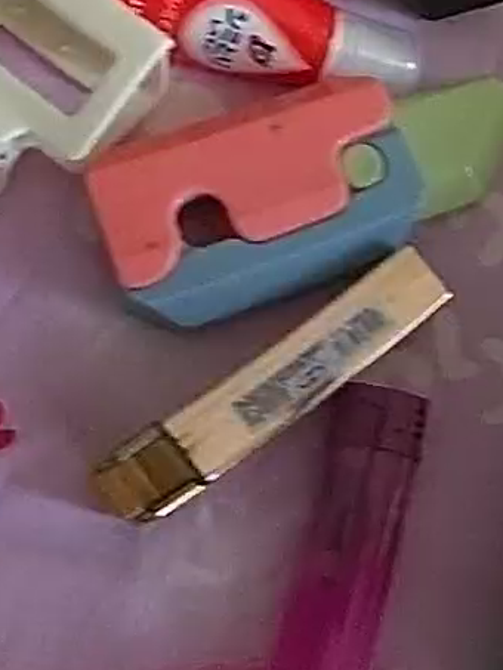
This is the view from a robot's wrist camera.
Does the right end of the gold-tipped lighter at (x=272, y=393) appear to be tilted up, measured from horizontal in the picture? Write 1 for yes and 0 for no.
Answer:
1
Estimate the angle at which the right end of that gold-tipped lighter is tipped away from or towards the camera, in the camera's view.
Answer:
away by 11 deg
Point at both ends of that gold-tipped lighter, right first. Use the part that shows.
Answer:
(x=430, y=265) and (x=105, y=507)
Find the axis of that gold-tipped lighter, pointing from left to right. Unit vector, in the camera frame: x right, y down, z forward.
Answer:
[0.78, -0.59, 0.21]
